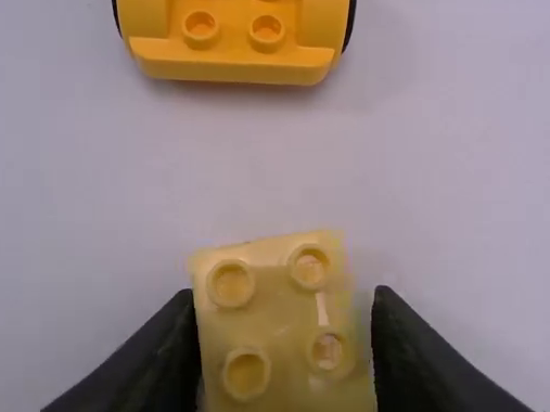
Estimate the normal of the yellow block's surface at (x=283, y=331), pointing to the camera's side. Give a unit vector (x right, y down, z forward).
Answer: [0.12, -0.24, -0.96]
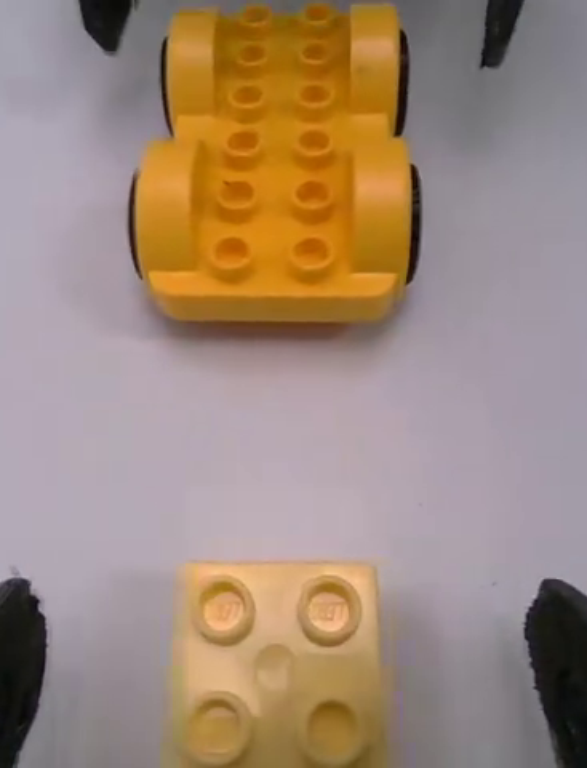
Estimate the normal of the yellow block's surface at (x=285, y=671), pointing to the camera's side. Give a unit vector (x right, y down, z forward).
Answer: [-0.02, -0.40, -0.91]
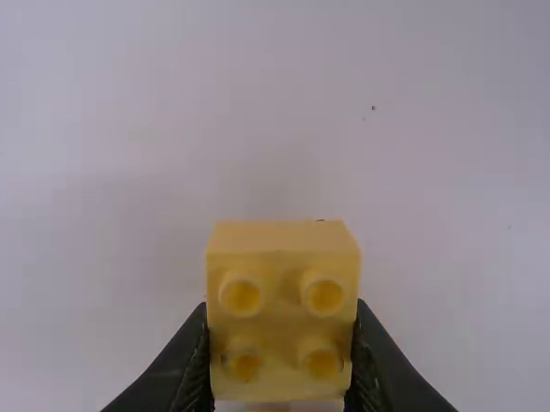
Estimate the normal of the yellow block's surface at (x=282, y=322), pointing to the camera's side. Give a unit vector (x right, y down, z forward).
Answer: [-0.02, 0.18, -0.98]
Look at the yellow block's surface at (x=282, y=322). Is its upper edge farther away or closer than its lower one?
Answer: Closer.
